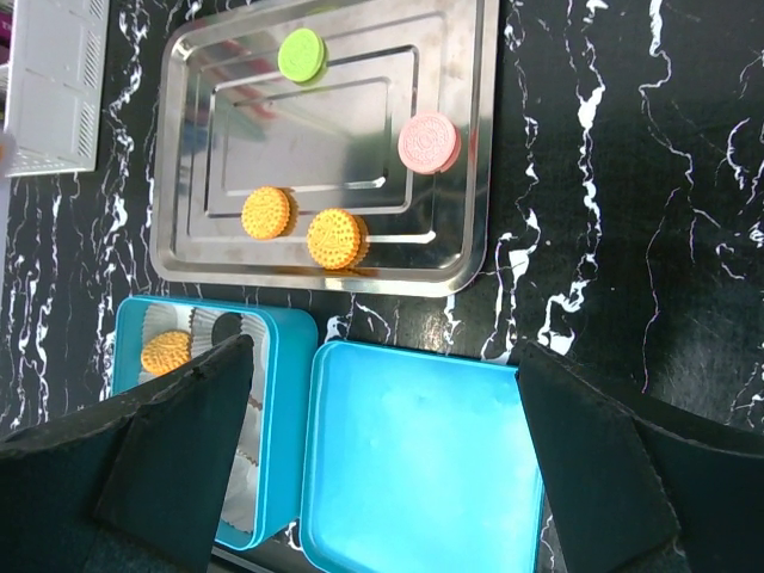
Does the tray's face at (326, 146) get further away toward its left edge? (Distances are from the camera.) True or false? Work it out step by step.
Normal (right, down, forward): [-0.45, -0.03, -0.89]
Result: True.

